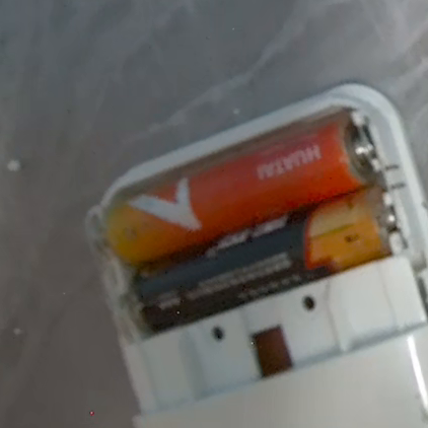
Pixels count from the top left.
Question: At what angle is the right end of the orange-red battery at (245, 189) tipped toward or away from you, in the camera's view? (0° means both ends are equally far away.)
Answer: Toward me by 35 degrees

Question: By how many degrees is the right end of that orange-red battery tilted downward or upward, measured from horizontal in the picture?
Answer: Upward by 23 degrees

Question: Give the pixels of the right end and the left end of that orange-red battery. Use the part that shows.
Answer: (365, 138) and (110, 247)

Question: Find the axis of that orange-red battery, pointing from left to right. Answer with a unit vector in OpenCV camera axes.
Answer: (0.74, -0.31, -0.59)

